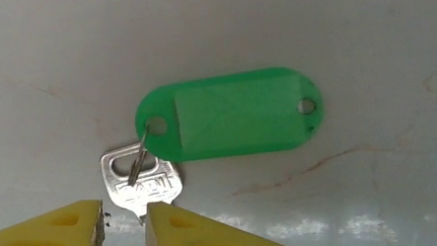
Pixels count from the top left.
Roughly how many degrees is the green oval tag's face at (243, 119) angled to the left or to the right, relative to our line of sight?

left by 1 deg

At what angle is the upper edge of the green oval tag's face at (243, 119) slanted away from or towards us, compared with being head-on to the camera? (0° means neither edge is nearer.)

towards by 14 deg

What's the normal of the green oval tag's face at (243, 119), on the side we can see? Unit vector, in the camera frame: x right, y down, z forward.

(-0.07, 0.26, -0.96)

